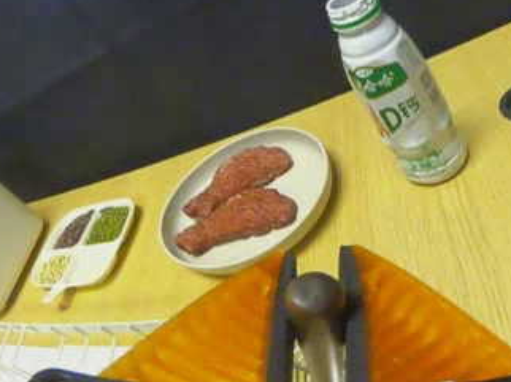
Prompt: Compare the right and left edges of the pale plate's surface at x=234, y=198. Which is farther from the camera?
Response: left

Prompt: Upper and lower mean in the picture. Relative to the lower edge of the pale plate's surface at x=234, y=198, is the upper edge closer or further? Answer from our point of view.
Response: further

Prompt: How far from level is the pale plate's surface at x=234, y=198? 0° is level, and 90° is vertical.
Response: 5 deg

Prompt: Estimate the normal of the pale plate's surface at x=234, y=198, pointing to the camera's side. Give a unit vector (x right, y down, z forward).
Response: (-0.51, -0.60, -0.62)

